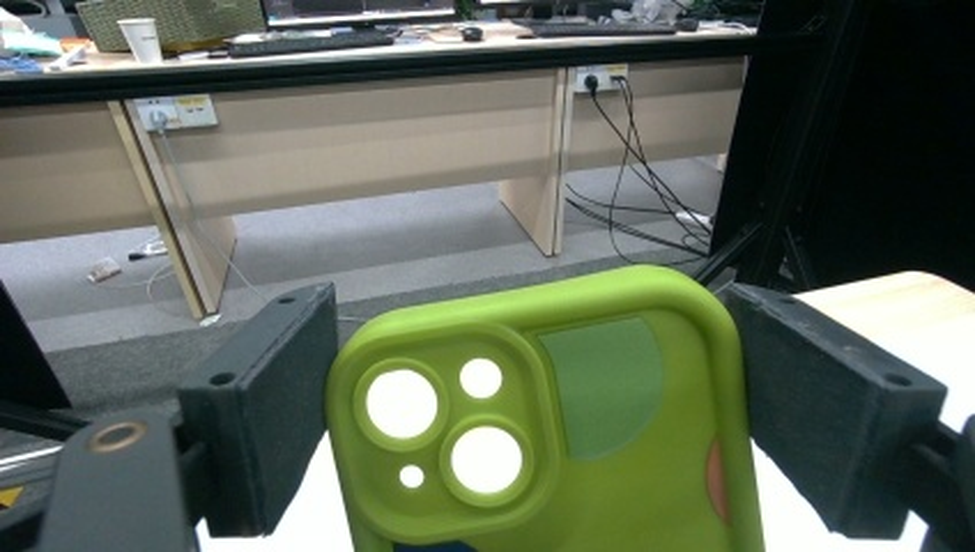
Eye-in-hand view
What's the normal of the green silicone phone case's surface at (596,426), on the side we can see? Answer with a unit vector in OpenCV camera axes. x=0.01, y=0.08, z=-1.00
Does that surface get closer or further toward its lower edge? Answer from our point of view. Further
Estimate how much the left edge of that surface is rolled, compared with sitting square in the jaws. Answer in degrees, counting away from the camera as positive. 0
